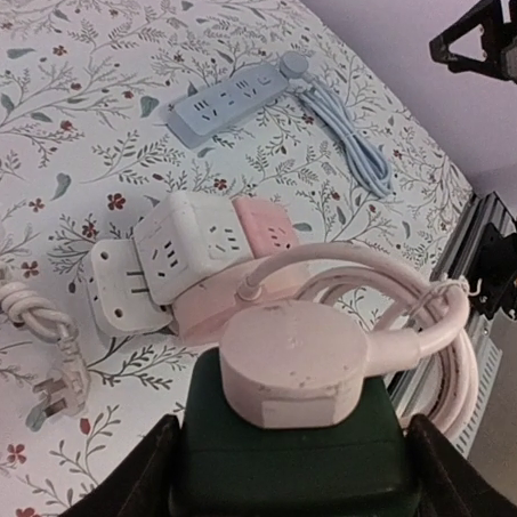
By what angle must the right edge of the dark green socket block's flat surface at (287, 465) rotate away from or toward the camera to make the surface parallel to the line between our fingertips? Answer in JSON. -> {"turn": "toward", "degrees": 2}
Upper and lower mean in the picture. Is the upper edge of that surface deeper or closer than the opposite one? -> Deeper
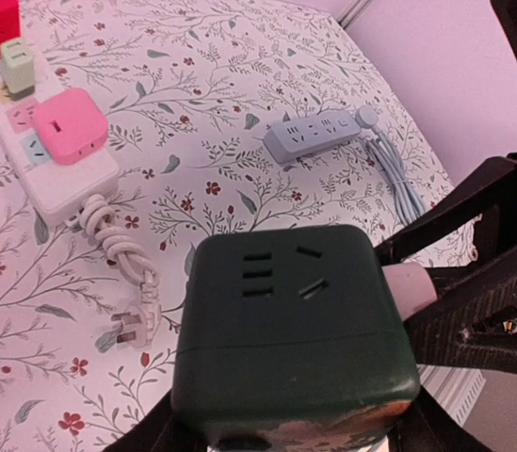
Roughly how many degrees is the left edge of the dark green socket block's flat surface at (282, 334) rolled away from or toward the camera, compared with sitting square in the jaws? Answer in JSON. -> {"direction": "away", "degrees": 1}
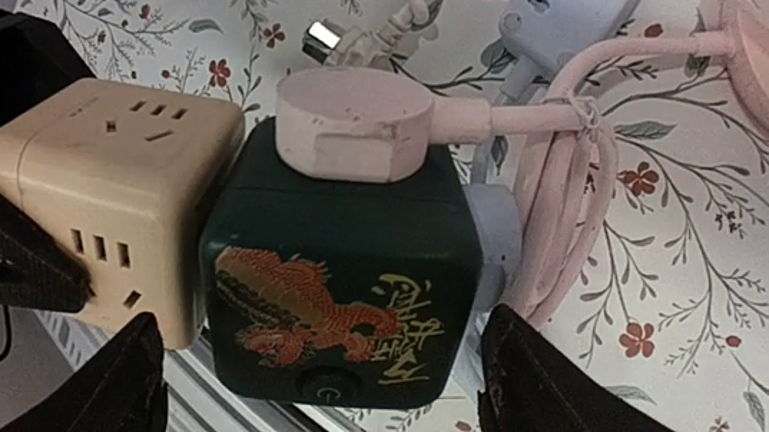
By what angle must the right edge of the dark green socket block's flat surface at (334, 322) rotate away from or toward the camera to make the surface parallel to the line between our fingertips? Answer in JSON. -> {"turn": "away", "degrees": 4}
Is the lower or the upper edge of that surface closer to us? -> Upper
